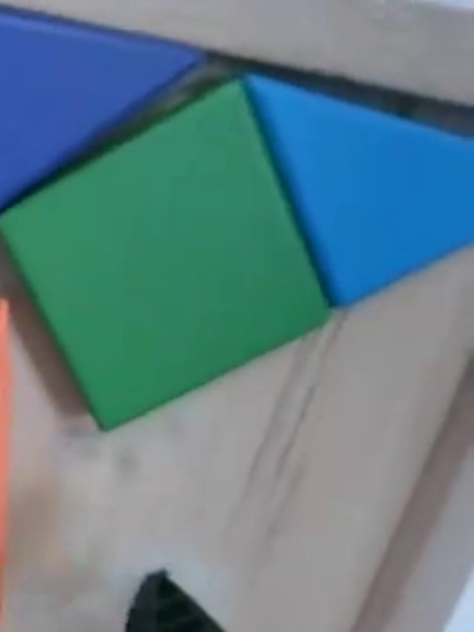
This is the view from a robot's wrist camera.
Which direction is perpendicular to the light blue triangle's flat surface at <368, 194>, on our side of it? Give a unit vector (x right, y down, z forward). (0.31, 0.25, -0.92)
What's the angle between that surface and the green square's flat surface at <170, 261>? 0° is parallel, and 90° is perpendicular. 2 deg
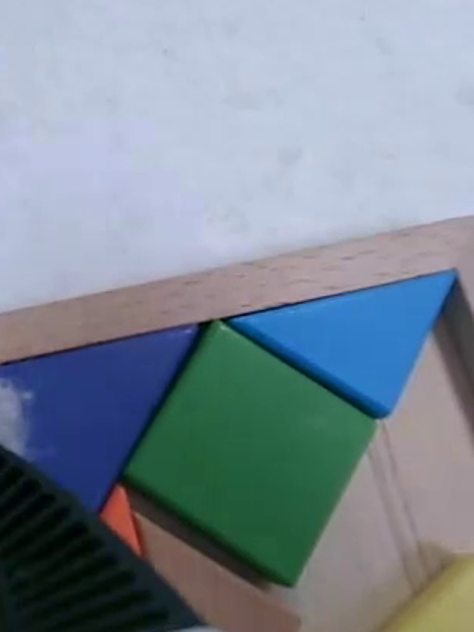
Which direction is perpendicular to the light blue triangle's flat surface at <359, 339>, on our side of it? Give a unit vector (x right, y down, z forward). (0.40, -0.27, -0.88)
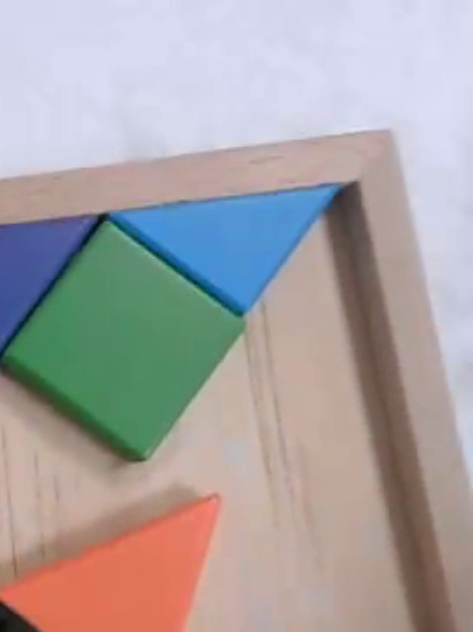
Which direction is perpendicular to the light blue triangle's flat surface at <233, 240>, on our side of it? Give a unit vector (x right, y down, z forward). (0.42, -0.24, -0.88)
